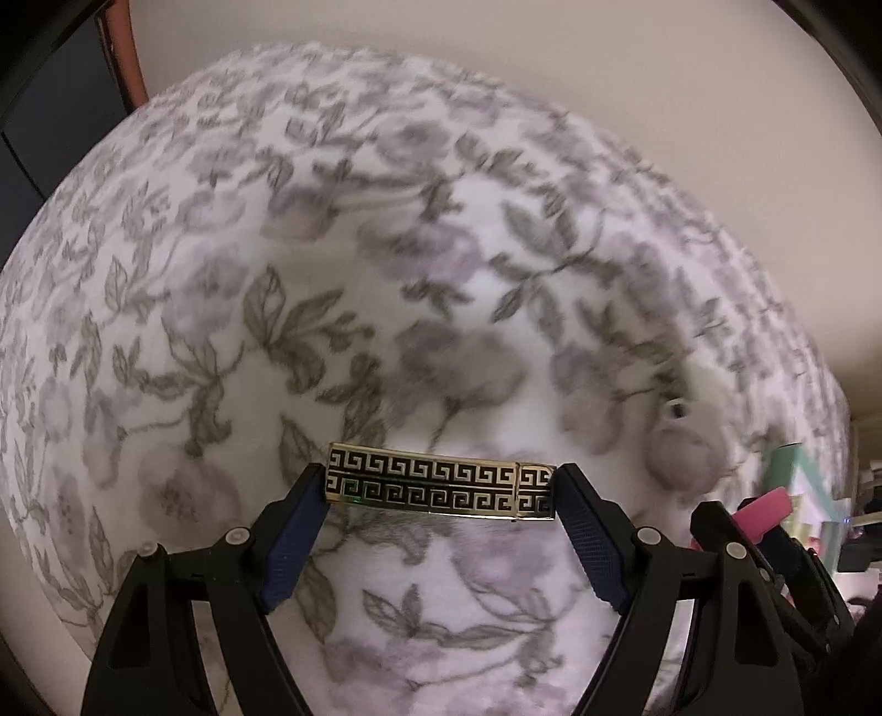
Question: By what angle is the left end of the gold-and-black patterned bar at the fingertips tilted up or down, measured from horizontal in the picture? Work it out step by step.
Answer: Ends: left (326, 471); right (555, 492)
Result: 5 degrees up

